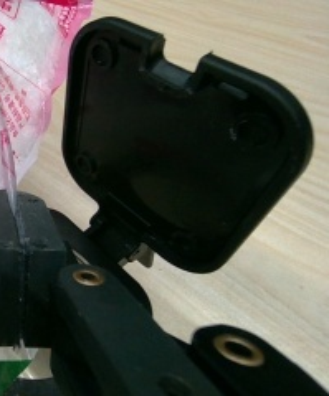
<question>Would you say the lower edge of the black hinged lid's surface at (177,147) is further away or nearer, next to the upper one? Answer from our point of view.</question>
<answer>further away</answer>
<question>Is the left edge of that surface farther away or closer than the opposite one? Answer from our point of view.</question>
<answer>farther away</answer>
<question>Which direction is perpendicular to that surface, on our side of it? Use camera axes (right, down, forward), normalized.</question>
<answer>x=-0.63, y=0.48, z=-0.62</answer>
